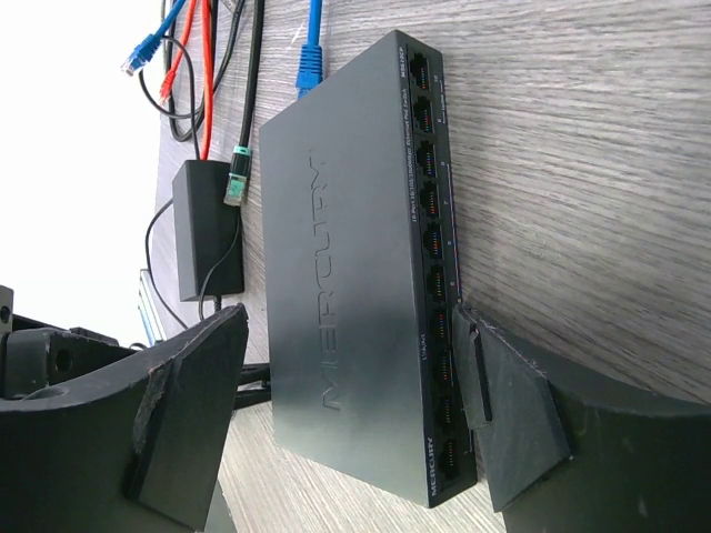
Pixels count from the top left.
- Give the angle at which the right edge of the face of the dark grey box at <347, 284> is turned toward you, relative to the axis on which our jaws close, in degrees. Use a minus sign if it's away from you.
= 49
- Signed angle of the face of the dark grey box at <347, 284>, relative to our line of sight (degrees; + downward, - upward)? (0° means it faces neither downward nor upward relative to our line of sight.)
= 3
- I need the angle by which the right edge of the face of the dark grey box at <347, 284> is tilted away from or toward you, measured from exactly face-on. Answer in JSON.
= {"direction": "toward", "degrees": 50}
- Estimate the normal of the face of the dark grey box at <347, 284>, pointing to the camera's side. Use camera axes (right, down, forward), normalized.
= [-0.76, 0.00, -0.65]
